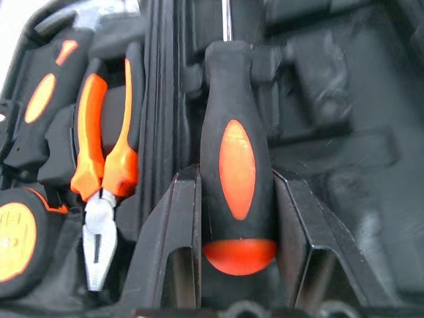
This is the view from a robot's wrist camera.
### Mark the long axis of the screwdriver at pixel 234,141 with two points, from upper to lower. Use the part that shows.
222,0 and 245,275

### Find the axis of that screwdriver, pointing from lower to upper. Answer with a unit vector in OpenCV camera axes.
(-0.04, -0.93, 0.37)

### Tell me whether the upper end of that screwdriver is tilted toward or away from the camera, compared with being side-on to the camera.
Away

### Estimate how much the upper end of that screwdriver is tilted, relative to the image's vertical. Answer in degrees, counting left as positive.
5

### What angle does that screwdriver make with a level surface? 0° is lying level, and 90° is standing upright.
1 deg

